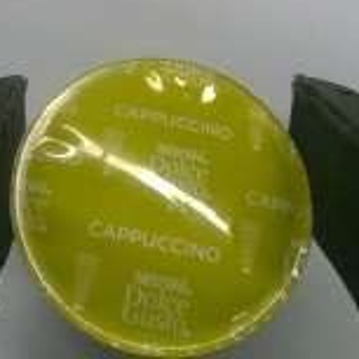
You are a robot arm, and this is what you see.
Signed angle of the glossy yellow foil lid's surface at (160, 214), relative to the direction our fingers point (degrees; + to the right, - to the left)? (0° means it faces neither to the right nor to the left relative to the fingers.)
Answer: 0
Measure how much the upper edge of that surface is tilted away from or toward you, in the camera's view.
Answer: Away by 5°.
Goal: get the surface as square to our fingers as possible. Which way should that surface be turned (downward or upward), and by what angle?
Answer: Turn it down by 38°.
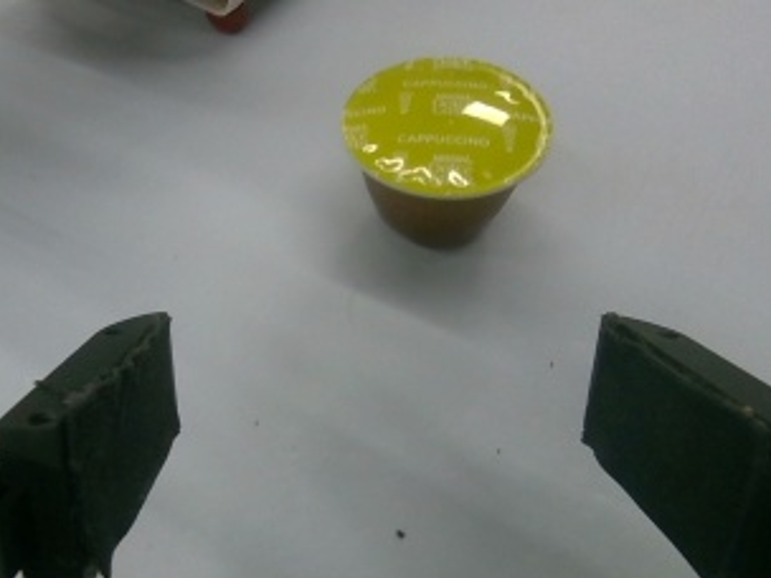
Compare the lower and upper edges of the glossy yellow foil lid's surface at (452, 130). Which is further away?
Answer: Upper.
